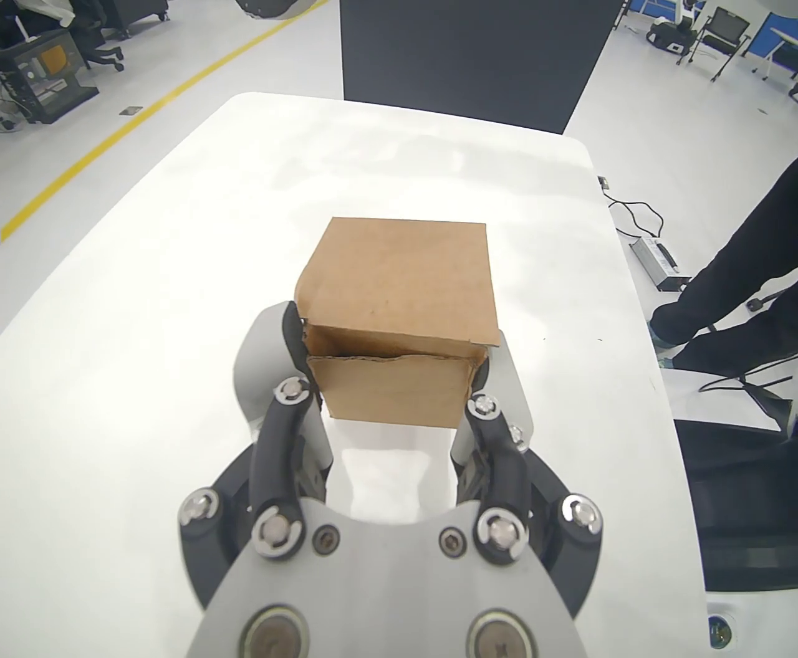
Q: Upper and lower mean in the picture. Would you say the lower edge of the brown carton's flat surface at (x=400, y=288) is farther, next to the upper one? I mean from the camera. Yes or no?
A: No
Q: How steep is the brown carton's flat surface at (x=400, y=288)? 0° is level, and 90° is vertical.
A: 9°
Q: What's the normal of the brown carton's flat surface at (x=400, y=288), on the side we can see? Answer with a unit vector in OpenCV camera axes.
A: x=-0.01, y=-0.64, z=-0.77
